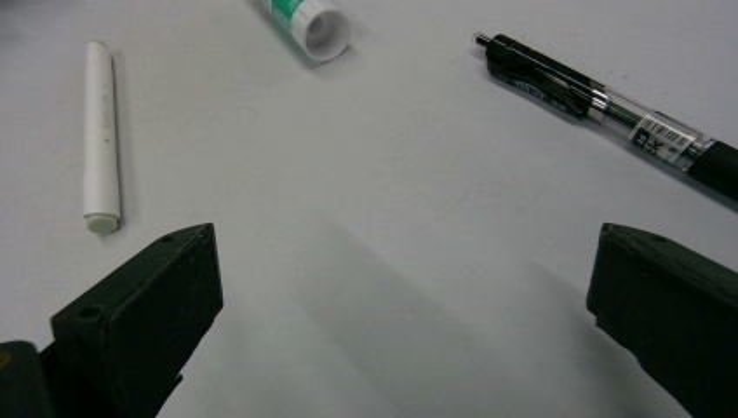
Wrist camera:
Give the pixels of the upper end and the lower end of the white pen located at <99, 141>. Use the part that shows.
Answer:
<97, 41> and <101, 234>
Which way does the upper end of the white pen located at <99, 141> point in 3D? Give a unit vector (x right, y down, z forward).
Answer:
[-0.41, -0.73, 0.55]
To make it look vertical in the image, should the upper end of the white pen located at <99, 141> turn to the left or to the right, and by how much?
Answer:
Turn it right by 1°
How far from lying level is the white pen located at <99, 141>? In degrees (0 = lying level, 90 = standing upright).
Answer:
0°
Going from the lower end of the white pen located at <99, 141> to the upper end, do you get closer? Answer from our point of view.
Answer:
No
